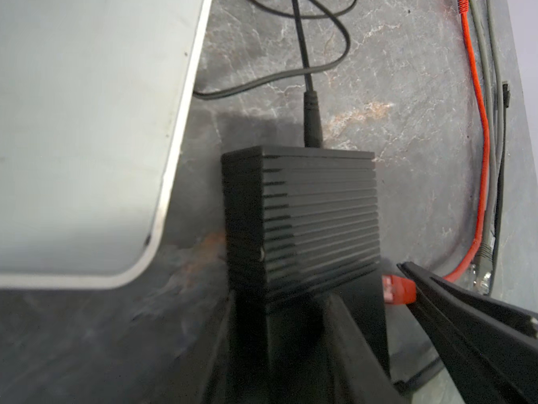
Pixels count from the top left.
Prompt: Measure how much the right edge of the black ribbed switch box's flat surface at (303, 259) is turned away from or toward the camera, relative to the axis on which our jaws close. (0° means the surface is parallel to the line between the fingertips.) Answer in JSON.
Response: {"direction": "away", "degrees": 34}

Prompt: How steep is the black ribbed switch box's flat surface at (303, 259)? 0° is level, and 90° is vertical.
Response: 3 deg

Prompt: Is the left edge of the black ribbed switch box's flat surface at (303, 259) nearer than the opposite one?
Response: yes

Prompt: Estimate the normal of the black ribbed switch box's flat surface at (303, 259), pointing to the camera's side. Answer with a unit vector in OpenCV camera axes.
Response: x=0.55, y=-0.02, z=-0.83

